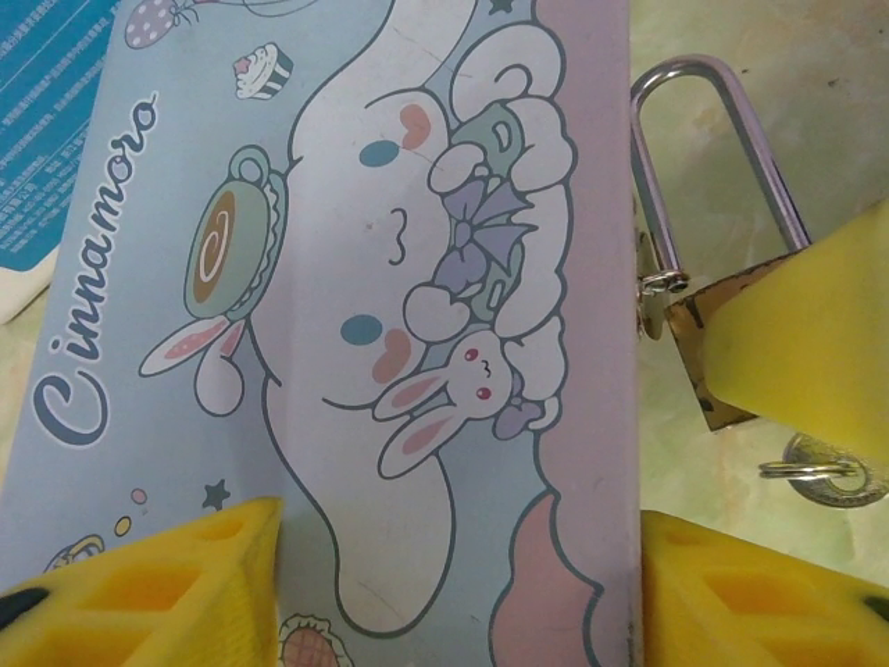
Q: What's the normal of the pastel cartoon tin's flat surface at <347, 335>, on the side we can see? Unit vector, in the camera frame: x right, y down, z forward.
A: (-0.37, -0.20, -0.91)
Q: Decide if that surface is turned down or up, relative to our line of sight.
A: up
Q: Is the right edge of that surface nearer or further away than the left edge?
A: nearer
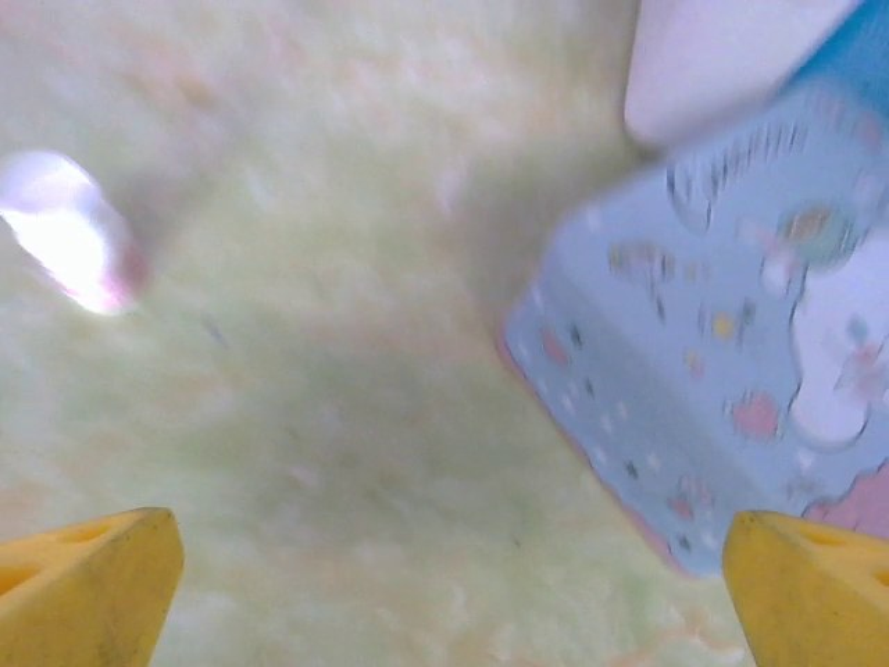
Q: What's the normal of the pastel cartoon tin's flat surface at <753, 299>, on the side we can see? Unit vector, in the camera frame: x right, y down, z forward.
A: (0.18, -0.42, -0.89)
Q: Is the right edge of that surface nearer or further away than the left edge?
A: further away
